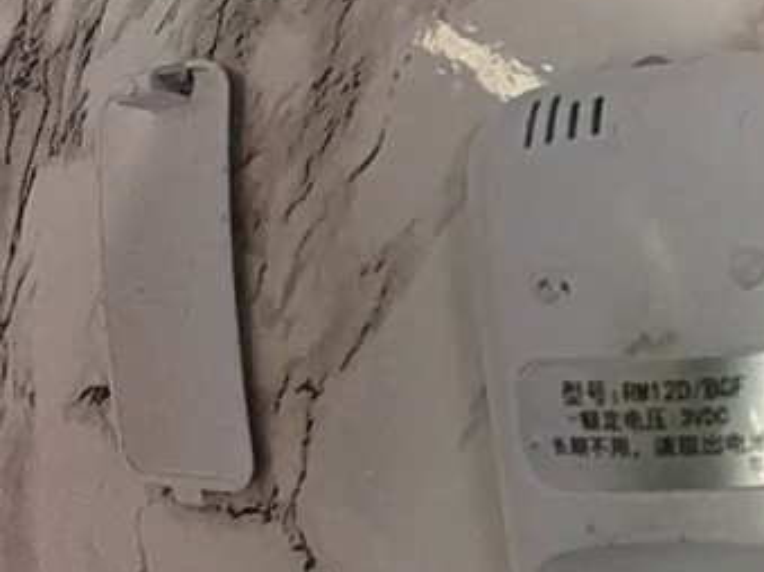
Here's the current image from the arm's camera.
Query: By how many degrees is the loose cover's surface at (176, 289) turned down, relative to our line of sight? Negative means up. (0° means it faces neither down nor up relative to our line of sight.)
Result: 5
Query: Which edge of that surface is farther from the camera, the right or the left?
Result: left
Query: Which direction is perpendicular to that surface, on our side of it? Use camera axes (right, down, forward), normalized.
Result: x=-0.46, y=0.06, z=-0.88
